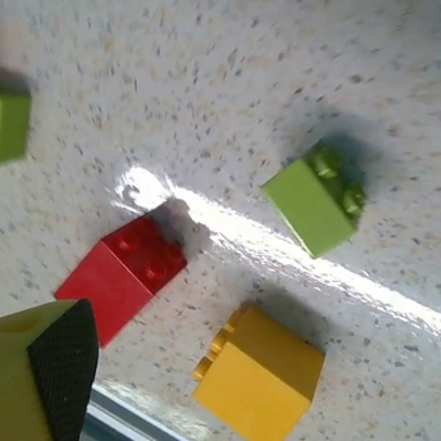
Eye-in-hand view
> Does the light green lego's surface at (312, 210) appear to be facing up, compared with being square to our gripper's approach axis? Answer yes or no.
Yes.
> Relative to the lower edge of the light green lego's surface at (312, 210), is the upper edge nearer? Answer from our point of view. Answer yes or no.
Yes.
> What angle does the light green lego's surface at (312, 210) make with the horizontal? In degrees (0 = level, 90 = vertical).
1 degree.
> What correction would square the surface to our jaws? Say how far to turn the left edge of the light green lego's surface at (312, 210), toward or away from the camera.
Turn it toward the camera by 17 degrees.
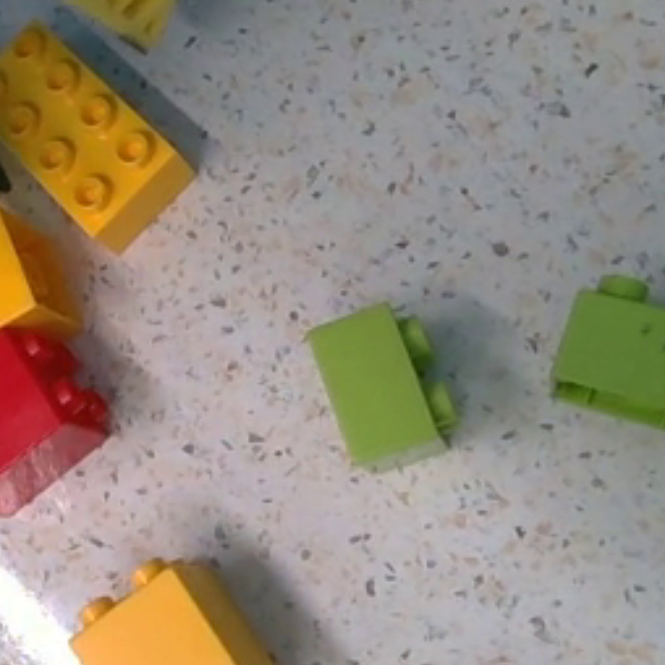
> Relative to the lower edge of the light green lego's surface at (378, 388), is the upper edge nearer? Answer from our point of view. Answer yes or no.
No.
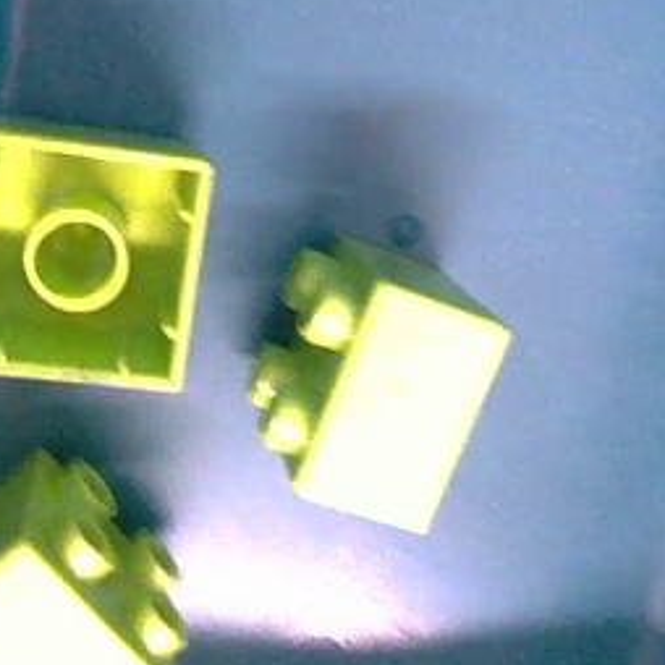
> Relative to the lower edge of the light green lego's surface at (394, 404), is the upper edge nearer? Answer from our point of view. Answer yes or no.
Yes.
